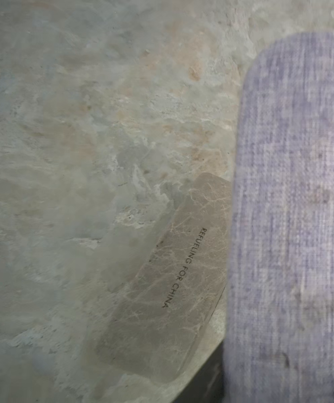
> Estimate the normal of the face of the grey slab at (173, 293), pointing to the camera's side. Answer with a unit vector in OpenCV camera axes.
x=-0.30, y=-0.31, z=-0.90
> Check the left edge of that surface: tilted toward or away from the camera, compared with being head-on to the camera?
away from the camera
